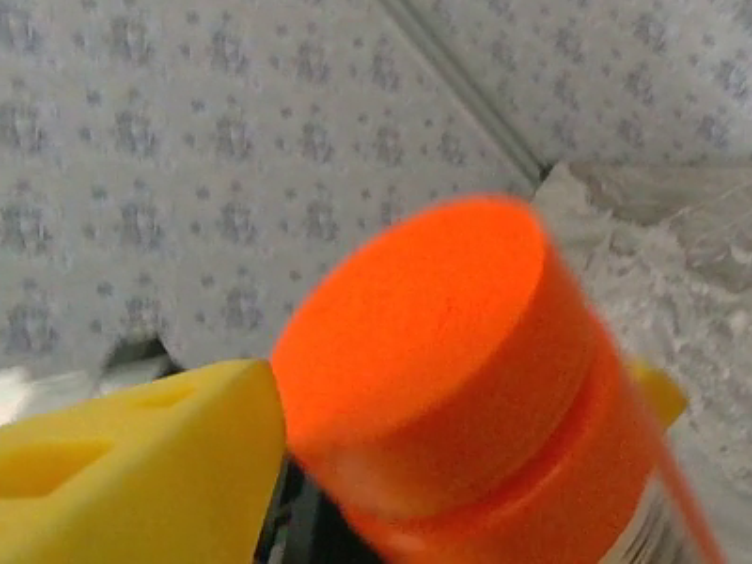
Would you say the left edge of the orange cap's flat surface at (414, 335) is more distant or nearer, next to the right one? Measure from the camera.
More distant.
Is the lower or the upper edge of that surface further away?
Upper.
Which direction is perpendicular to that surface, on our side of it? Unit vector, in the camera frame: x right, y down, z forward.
[-0.53, -0.66, -0.54]
